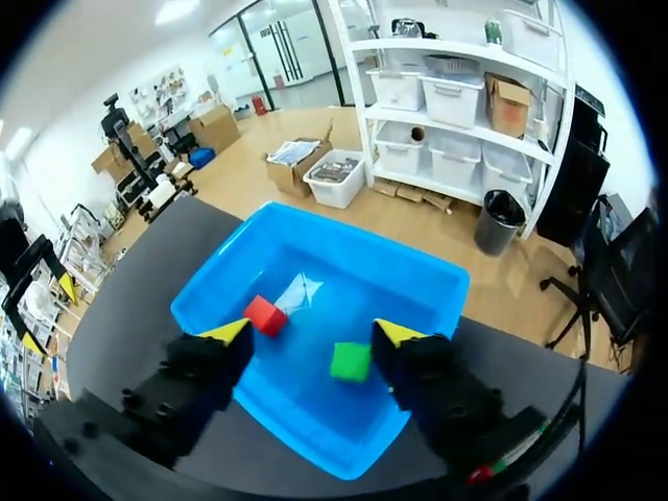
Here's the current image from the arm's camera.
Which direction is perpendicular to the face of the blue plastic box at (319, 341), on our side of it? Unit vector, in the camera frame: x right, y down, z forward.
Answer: (-0.20, -0.60, -0.78)
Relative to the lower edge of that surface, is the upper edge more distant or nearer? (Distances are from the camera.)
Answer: more distant
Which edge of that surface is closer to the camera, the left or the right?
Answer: right
